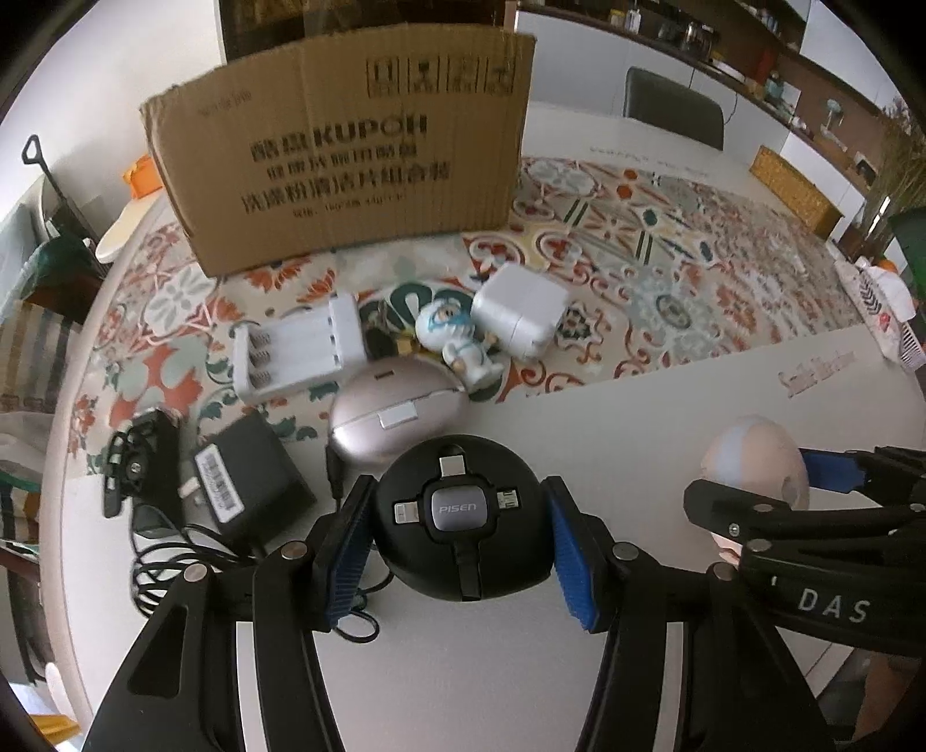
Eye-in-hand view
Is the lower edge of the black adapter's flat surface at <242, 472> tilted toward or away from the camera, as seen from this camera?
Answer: Toward the camera
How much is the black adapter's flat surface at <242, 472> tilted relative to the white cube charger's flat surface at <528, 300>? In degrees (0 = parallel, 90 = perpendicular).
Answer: 9 deg
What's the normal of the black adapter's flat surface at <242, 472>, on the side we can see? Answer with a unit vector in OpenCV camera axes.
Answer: (0.09, -0.66, -0.75)
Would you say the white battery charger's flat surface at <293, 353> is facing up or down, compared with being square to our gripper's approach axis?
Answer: Up
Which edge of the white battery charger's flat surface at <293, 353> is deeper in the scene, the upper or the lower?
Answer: The upper edge
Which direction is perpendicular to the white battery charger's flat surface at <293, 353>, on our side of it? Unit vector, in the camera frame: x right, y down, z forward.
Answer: (0.12, -0.48, -0.87)
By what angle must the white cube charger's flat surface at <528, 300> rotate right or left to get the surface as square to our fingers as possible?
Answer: Turn it left by 5 deg
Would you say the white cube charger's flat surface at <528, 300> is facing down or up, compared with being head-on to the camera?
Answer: Up
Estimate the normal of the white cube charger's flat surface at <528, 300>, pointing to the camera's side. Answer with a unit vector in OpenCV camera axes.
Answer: (0.09, -0.53, -0.84)
